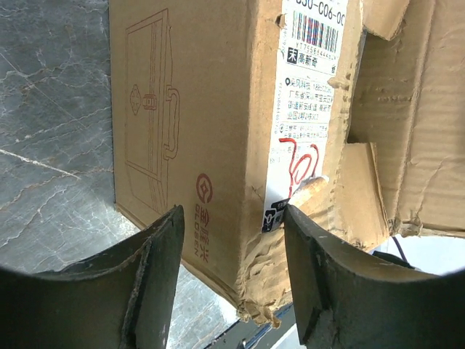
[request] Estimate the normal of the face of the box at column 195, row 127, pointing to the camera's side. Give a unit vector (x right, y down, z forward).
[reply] x=-0.79, y=0.10, z=-0.61
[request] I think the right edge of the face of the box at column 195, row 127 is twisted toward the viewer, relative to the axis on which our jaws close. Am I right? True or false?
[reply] true
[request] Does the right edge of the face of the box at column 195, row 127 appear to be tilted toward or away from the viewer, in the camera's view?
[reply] toward
